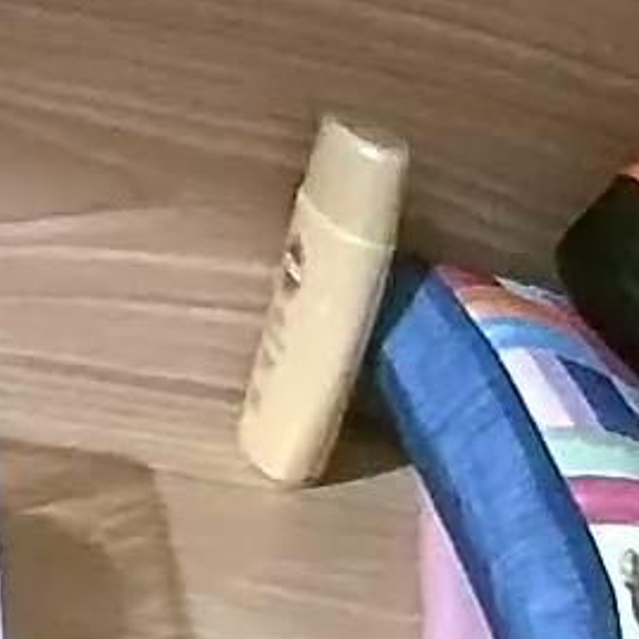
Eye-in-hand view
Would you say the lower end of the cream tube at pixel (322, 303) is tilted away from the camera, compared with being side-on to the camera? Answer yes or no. yes
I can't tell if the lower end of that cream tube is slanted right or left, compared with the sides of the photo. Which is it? left
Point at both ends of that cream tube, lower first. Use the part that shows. (269, 478) and (367, 127)
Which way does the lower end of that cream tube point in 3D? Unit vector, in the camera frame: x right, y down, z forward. x=-0.28, y=0.88, z=0.38
